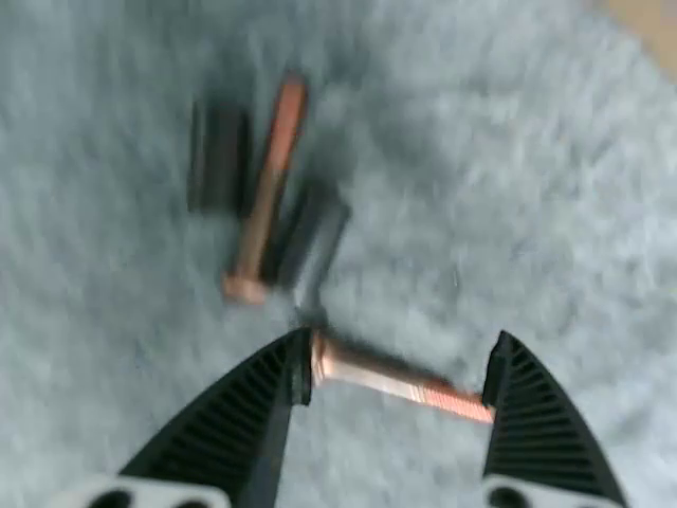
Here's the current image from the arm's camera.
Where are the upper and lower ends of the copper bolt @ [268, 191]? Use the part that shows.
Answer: [298, 76] and [239, 301]
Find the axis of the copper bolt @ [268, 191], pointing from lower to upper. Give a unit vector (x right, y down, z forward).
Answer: (0.26, -0.96, -0.07)
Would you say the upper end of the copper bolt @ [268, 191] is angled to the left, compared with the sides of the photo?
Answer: nope
